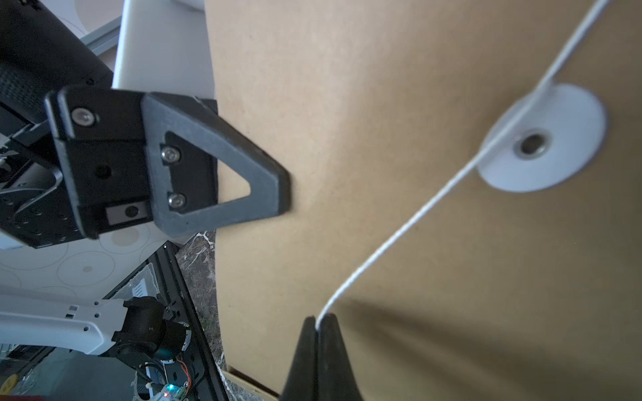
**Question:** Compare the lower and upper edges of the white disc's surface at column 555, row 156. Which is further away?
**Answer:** the lower edge

